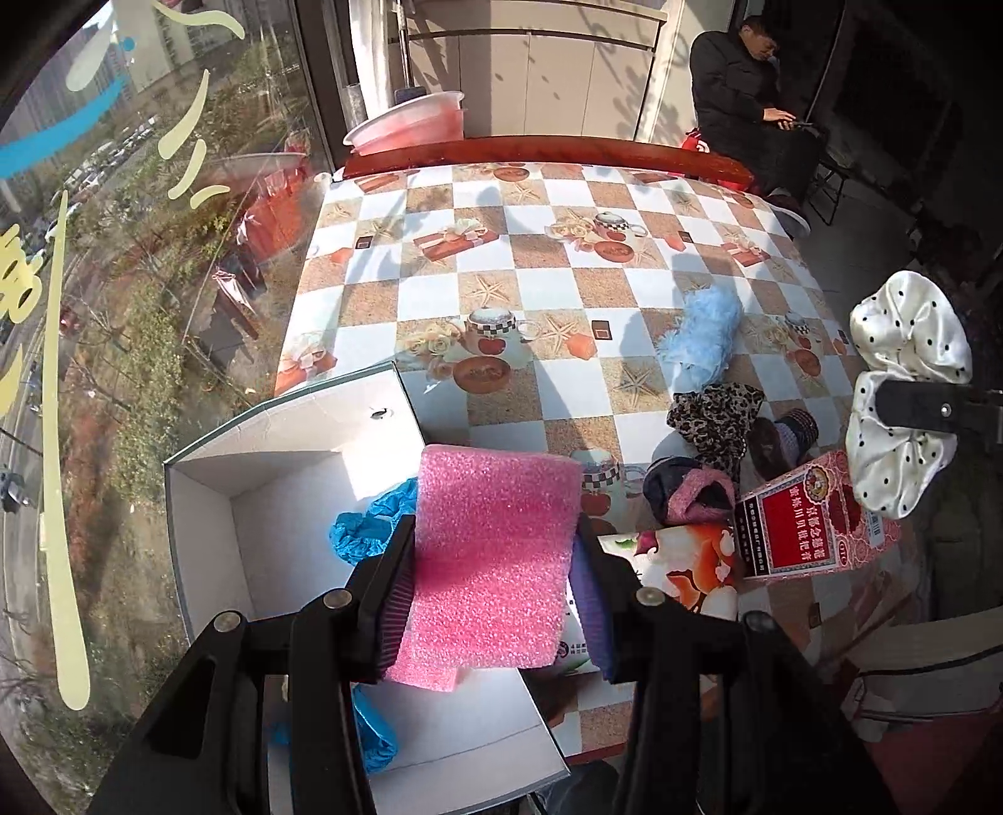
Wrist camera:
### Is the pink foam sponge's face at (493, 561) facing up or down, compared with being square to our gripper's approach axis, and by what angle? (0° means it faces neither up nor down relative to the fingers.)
16° up

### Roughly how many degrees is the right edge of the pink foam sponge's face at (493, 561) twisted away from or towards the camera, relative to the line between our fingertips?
6° away

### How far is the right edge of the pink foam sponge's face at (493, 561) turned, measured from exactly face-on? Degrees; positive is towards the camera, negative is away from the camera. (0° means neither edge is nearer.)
-8

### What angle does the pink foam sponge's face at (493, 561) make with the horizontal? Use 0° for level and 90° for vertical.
23°

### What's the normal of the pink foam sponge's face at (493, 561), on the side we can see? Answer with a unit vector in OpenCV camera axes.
x=0.15, y=-0.06, z=-0.99

